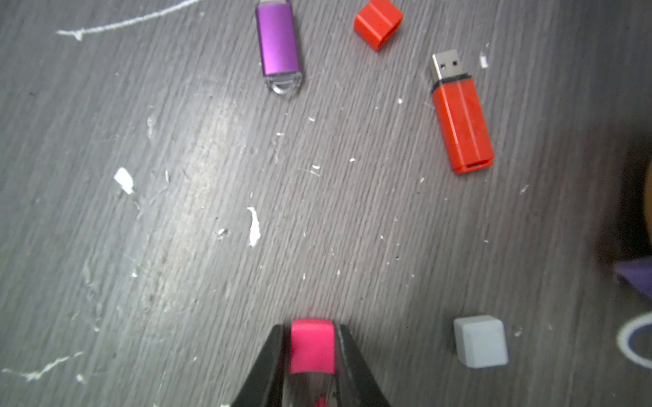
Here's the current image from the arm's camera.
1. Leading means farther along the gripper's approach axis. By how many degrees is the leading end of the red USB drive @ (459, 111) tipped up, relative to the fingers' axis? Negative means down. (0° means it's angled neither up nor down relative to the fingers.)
58
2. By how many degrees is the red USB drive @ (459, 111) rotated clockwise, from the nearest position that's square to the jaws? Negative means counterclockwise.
-16
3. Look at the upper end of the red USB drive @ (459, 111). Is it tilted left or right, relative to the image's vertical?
Left.
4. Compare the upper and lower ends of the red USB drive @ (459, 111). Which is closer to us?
Lower.
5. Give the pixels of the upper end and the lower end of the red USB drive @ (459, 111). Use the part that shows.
(441, 49) and (476, 170)
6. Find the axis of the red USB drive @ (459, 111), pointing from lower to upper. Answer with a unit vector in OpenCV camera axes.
(-0.23, -0.97, 0.09)
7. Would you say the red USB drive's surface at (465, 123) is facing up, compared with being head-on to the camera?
Yes.
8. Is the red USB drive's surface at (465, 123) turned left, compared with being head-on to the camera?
No.
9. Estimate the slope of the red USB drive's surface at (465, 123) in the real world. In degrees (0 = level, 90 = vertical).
1°.
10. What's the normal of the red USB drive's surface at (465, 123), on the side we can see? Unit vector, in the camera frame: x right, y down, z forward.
(0.09, -0.08, -0.99)
